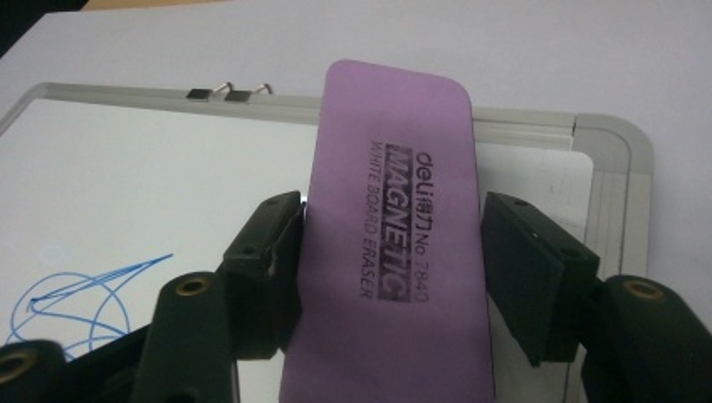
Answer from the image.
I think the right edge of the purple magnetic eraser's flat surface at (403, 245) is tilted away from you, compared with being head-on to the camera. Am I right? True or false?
True.
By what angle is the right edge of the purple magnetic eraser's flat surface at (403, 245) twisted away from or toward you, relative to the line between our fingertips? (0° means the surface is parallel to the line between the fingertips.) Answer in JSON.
{"direction": "away", "degrees": 4}
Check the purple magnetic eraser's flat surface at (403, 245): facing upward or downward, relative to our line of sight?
Up.
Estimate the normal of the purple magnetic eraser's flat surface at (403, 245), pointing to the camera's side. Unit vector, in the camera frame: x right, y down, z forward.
x=0.07, y=-0.36, z=-0.93
